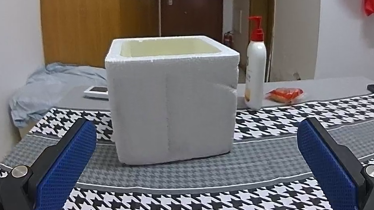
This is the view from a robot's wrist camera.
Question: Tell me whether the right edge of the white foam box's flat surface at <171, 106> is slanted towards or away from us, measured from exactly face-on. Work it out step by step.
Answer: Normal (right, down, forward): x=0.26, y=0.40, z=-0.88
Result: away

